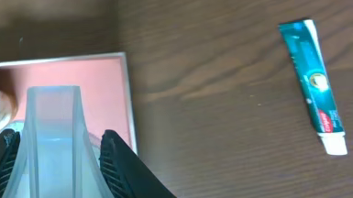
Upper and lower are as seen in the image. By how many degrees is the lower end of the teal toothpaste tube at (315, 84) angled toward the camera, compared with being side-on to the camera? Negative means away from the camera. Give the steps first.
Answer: Ends: lower (337, 154); upper (296, 20)
Axis, upper to lower (right, down, forward): (0.16, 0.99, 0.00)
Result: 0
